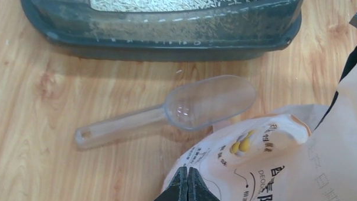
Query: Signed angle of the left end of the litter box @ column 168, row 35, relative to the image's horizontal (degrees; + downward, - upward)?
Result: 0
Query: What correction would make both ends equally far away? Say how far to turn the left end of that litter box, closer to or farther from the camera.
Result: Turn it farther from the camera by 6°
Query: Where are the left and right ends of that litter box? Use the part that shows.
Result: column 29, row 35 and column 299, row 35
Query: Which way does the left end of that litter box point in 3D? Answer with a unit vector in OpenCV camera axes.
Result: (-0.99, 0.04, -0.12)
